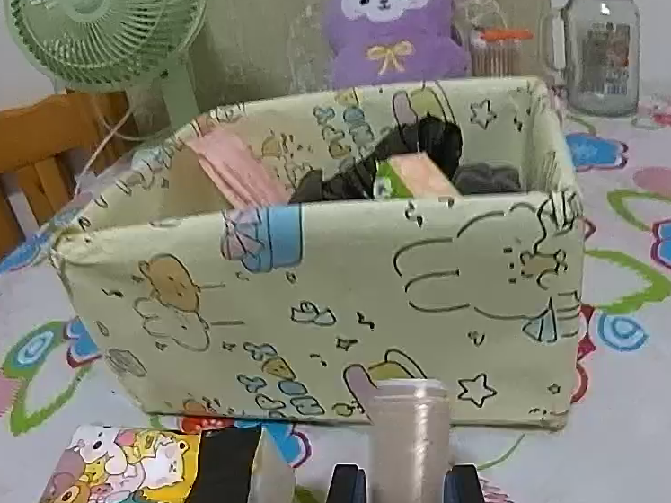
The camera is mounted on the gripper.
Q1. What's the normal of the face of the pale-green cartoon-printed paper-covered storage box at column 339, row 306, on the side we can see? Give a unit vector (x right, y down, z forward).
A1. (-0.21, 0.53, -0.82)

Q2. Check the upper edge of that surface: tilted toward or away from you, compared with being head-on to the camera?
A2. Toward me

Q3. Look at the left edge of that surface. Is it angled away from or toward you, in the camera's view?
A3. Away from me

